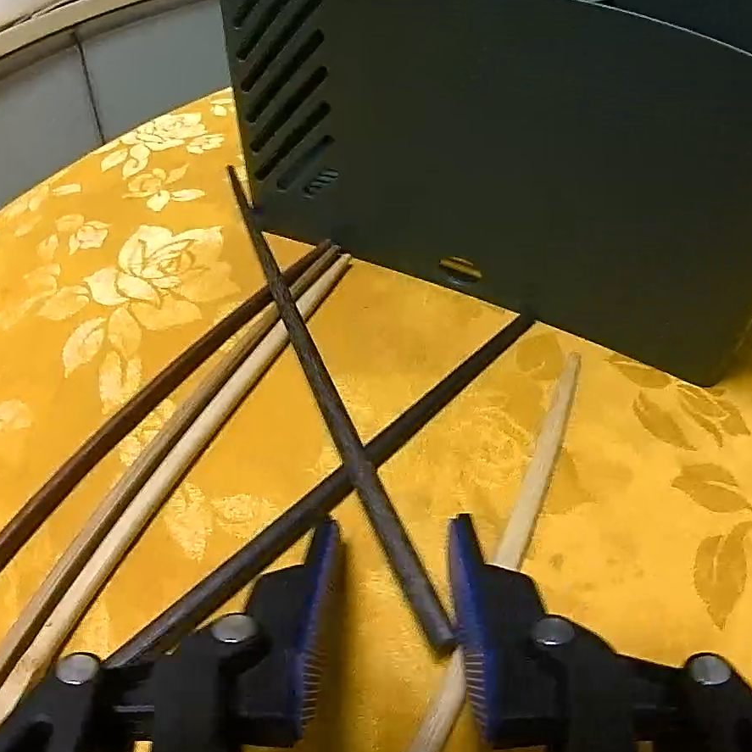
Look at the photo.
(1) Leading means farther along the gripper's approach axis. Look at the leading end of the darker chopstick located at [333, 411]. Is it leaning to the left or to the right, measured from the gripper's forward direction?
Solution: Left
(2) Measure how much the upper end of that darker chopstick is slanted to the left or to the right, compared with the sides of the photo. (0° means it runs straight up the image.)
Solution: 25 degrees left
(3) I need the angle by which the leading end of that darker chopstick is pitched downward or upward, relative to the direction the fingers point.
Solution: 36 degrees up
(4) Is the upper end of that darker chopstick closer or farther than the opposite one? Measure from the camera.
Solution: Farther
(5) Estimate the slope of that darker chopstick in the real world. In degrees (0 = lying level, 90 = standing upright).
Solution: 1 degree
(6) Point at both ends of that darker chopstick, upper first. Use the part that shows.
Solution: [227, 167] and [449, 651]
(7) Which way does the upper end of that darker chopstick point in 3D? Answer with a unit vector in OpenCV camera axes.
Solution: [-0.38, -0.68, 0.63]
